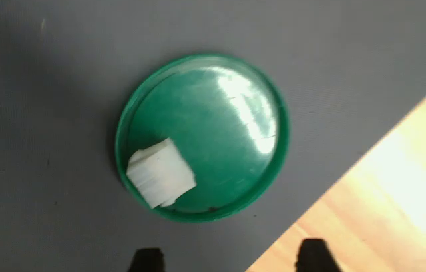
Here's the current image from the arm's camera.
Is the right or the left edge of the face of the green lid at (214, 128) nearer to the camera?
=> the left edge
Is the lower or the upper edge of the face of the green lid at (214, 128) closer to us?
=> the upper edge
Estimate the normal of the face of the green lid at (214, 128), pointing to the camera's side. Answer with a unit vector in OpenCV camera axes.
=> [0.21, 0.34, -0.92]
